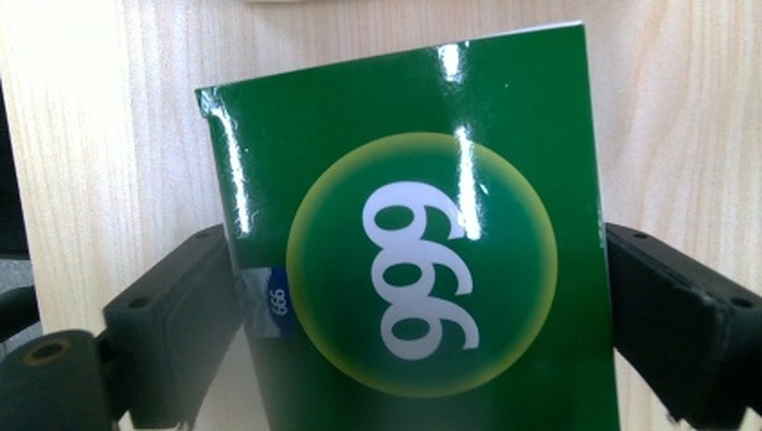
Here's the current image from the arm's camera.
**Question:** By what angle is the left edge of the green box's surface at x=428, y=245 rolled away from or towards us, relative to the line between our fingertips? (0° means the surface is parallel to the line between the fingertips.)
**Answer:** 4 degrees away from us

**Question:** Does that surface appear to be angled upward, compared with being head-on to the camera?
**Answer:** No

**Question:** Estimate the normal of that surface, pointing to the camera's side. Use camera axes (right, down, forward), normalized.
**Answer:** (-0.07, 0.16, -0.99)

